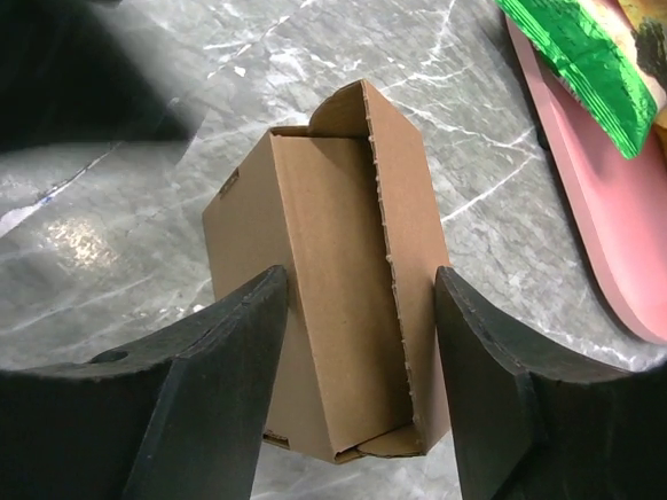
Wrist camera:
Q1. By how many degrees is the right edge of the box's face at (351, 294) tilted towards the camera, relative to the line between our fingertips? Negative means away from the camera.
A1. -32

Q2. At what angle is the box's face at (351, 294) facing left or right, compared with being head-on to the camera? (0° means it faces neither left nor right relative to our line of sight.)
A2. 29 degrees right

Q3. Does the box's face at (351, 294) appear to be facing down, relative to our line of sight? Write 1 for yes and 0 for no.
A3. 0

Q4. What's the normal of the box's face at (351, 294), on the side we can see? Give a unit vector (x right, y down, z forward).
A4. [0.45, -0.21, -0.87]

